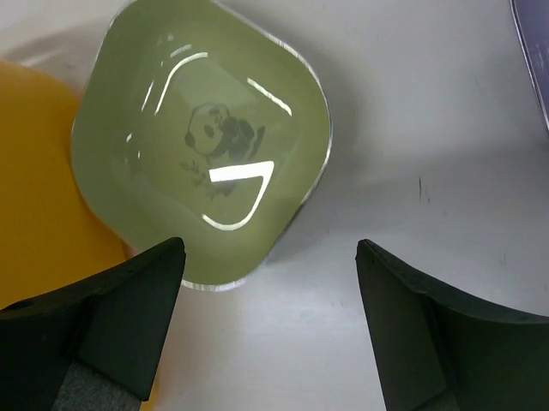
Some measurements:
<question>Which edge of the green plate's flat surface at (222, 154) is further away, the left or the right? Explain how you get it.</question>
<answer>Normal (right, down, forward): (-0.32, 0.19, -0.93)
Result: the left edge</answer>
